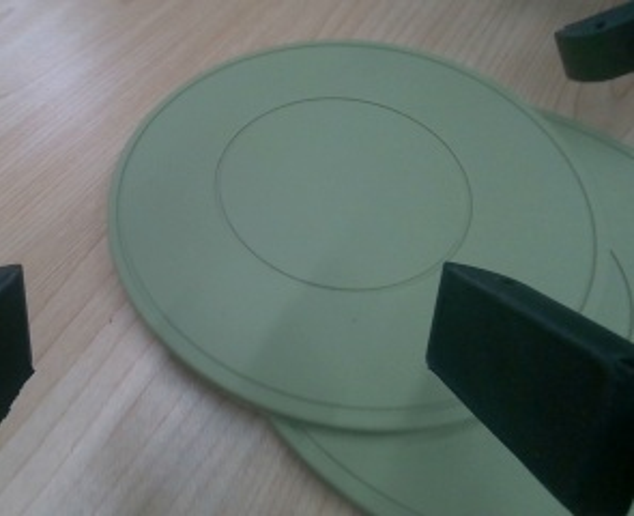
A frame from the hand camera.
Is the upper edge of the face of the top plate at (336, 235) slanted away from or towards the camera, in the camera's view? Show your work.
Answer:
Normal (right, down, forward): [0.14, -0.51, -0.85]
Result: Away.
